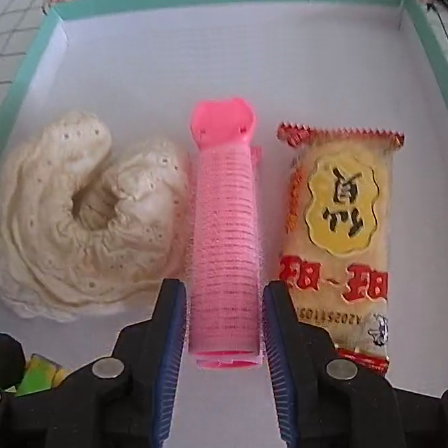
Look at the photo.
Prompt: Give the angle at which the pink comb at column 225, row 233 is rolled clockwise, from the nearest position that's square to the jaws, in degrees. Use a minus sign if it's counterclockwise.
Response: 1

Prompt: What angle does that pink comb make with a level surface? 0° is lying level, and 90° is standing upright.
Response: 2°.

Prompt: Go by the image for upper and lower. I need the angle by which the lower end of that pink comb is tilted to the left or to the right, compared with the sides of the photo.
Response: 0°.

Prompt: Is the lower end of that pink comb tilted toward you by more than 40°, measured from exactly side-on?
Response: No.

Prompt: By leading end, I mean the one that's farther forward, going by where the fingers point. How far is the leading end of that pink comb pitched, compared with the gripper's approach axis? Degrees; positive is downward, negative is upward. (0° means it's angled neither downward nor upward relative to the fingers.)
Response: -47

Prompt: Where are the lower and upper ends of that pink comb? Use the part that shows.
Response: column 225, row 368 and column 225, row 98

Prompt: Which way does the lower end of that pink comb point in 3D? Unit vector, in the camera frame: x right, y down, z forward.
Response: x=0.00, y=0.92, z=-0.39

